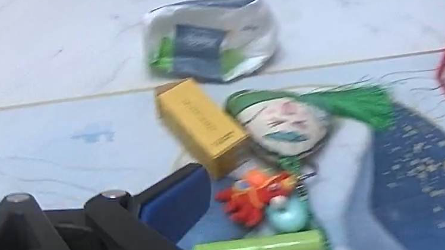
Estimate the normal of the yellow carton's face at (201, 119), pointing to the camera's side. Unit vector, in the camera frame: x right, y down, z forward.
x=-0.04, y=-0.61, z=-0.79

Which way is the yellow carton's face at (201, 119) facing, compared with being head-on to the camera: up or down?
Up

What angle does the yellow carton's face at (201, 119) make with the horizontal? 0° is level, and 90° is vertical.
1 degree

